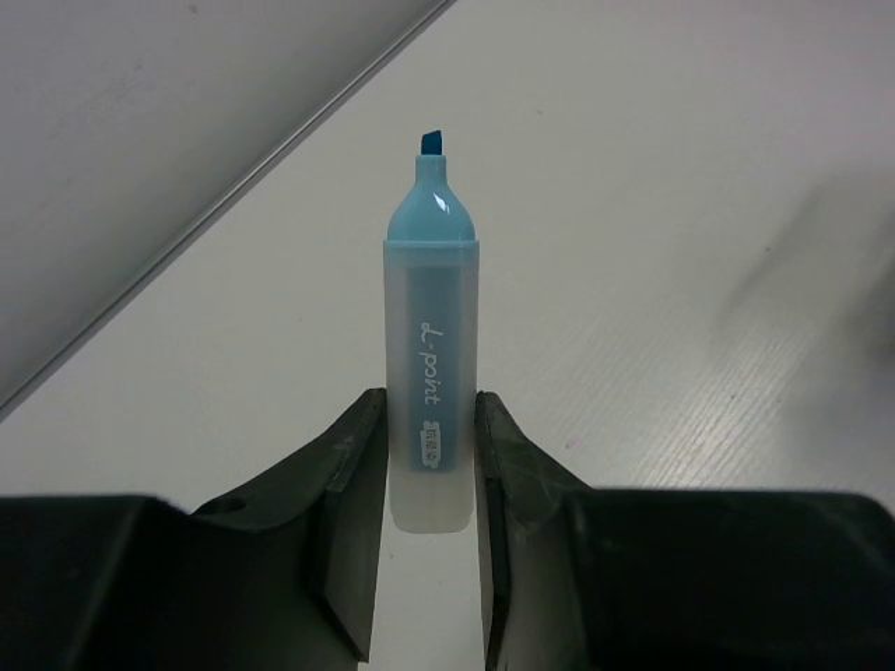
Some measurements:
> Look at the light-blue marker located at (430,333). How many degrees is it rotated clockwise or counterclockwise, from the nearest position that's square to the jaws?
1 degree clockwise
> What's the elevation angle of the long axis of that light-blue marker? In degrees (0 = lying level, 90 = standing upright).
43 degrees
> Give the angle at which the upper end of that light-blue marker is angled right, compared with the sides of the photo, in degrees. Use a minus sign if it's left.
0
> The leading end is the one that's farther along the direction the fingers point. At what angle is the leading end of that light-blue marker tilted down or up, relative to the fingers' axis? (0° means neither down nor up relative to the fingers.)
55 degrees up
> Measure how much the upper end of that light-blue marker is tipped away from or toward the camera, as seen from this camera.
17 degrees toward the camera
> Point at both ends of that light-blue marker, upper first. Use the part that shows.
(431,132) and (430,532)
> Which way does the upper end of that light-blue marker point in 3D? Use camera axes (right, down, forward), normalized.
(0.01, -0.96, -0.27)
